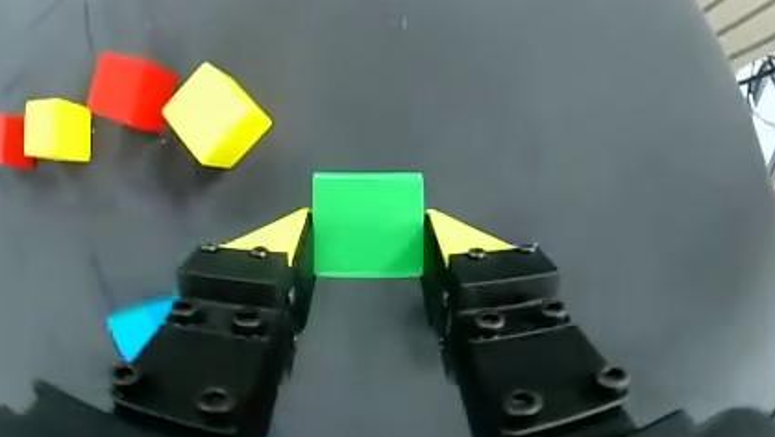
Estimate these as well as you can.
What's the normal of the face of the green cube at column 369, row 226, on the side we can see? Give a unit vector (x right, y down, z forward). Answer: (0.02, -0.12, -0.99)
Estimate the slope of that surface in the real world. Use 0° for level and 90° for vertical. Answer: 14°.
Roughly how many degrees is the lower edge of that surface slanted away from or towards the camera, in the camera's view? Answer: Towards by 6°.
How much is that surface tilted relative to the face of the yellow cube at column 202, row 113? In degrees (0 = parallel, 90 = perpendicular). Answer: 13°.
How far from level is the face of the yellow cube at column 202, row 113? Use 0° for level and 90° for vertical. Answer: 2°.
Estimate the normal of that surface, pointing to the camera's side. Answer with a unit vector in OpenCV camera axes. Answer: (0.01, 0.11, -0.99)
